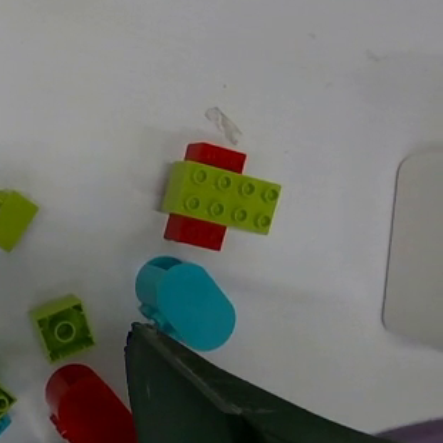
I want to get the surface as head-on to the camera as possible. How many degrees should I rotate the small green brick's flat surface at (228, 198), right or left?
turn it 31 deg left
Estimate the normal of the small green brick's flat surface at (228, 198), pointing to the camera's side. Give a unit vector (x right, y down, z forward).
[0.51, 0.08, -0.86]
